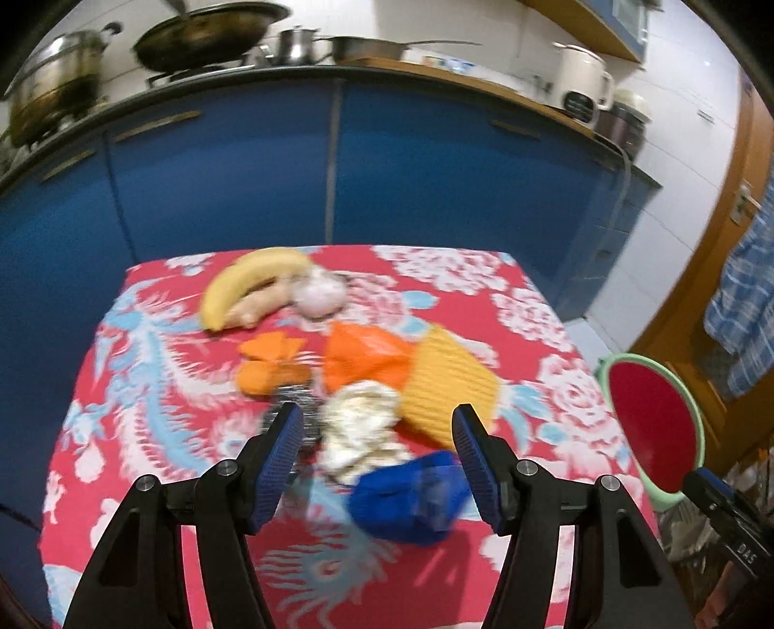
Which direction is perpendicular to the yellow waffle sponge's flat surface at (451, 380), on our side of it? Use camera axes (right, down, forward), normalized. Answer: (0.49, -0.53, -0.69)
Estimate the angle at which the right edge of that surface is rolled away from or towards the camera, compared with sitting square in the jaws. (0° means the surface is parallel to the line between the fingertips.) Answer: 27 degrees away
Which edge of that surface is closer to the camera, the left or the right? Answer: left
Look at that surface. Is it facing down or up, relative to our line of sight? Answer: up
